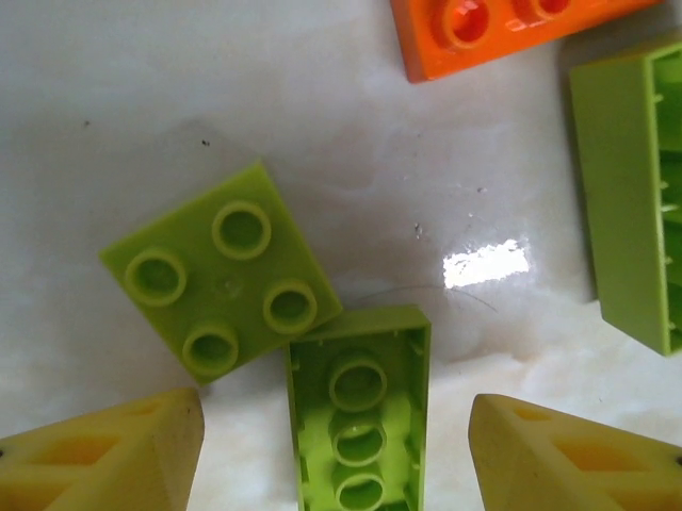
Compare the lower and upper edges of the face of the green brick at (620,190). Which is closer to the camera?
upper

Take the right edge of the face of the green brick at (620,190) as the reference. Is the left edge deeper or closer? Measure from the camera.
deeper

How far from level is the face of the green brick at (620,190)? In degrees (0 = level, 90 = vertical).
88°

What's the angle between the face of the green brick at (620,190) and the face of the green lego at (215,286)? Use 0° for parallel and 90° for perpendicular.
88°

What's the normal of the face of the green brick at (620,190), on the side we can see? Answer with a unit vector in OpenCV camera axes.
[-0.92, 0.37, -0.09]

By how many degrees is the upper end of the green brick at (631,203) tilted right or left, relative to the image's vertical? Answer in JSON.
{"direction": "left", "degrees": 5}

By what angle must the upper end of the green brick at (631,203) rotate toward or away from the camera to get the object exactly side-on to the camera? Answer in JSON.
{"turn": "away", "degrees": 23}

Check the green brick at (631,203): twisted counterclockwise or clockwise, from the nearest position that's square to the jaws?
counterclockwise

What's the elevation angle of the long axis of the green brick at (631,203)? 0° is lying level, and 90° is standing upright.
1°

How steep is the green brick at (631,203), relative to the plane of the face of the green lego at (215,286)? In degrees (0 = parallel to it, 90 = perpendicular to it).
1°

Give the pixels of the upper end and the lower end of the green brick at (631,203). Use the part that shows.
(618,49) and (644,352)

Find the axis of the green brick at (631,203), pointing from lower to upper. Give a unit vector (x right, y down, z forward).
[-0.31, -0.89, -0.33]

